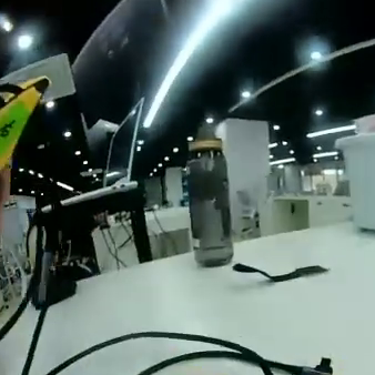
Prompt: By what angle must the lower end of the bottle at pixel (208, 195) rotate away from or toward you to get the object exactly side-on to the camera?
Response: Turn it away from me by 2°

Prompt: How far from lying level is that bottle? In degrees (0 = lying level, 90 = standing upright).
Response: 88°

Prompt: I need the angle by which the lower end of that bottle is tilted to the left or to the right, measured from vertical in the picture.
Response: Right by 3°

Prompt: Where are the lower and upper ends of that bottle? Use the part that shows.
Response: (214, 266) and (206, 125)

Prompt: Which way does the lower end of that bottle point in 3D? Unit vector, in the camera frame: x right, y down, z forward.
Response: (0.07, 0.99, -0.08)

